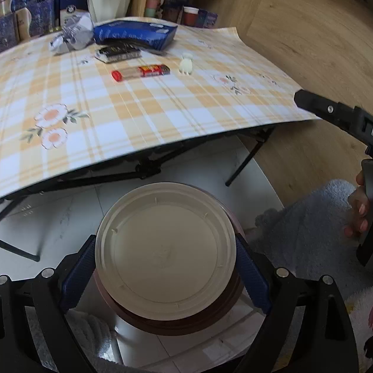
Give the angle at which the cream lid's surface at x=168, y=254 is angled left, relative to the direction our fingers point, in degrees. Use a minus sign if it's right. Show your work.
Normal (right, down, forward): (0.13, -0.44, -0.89)
Fingers: (-0.13, -0.27, 0.95)
Result: 0
